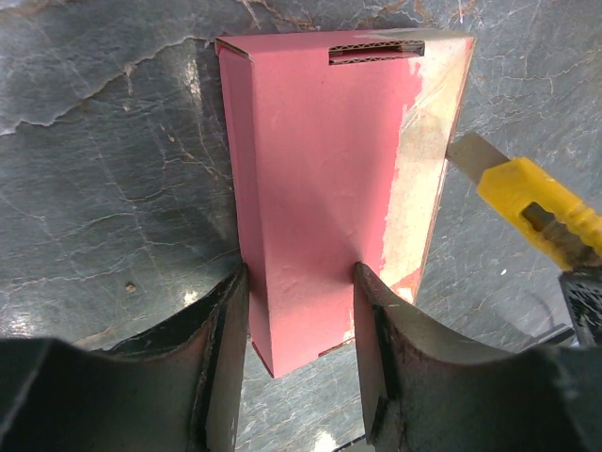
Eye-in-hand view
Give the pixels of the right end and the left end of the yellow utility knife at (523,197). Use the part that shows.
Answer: (599,265) and (457,138)
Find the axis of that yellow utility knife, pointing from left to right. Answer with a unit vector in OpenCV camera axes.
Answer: x=0.54, y=0.73, z=-0.42
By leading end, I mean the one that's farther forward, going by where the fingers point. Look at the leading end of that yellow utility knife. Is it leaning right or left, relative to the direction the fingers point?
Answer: left
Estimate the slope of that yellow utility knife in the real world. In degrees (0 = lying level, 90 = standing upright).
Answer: 67 deg
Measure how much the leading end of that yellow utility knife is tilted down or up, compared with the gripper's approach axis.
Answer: 11 deg up
